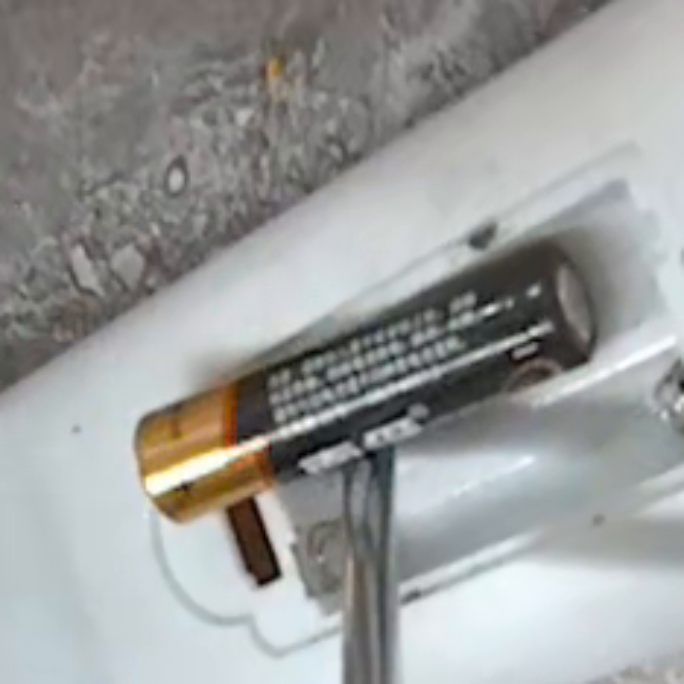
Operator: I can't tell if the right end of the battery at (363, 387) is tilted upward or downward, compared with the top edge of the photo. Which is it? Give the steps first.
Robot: Ends: right (585, 288); left (142, 486)
Result: Up.
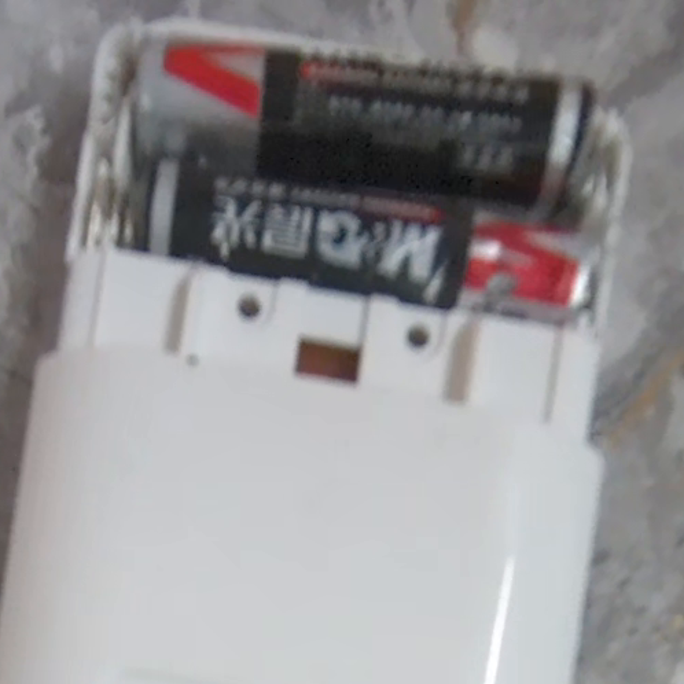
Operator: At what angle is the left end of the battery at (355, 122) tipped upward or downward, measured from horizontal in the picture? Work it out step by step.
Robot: Ends: left (134, 91); right (580, 153)
Result: 8 deg up.
